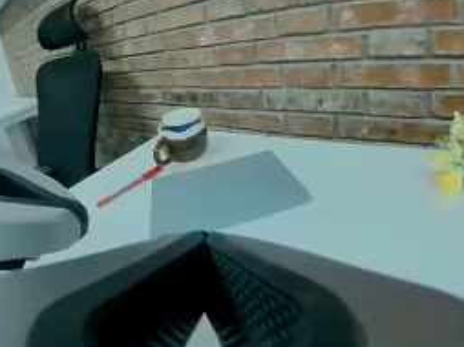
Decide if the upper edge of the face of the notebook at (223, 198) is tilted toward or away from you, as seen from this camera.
away
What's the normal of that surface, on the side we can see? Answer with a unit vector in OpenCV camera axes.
(-0.16, -0.83, -0.53)
